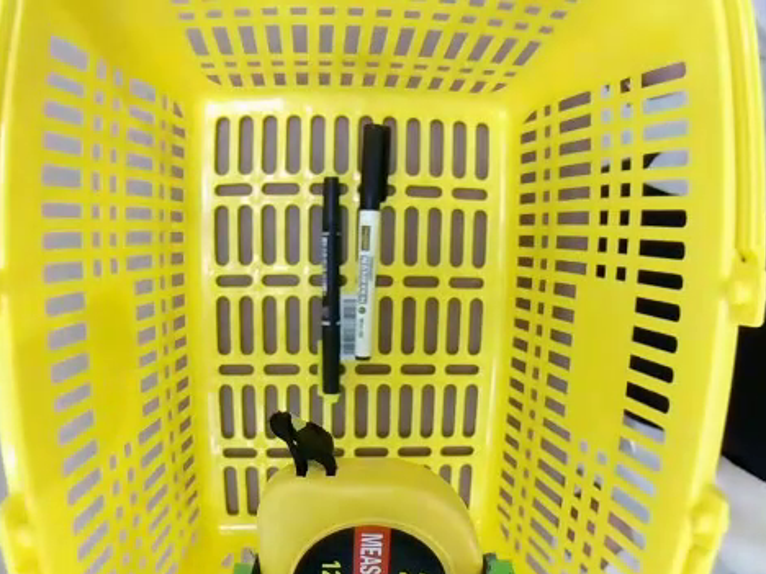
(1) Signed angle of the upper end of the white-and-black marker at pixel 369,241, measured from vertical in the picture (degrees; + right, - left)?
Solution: 4
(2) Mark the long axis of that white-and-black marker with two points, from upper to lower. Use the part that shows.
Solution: 377,124 and 361,359
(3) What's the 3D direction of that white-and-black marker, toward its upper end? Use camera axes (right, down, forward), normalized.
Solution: x=0.07, y=-0.99, z=-0.08
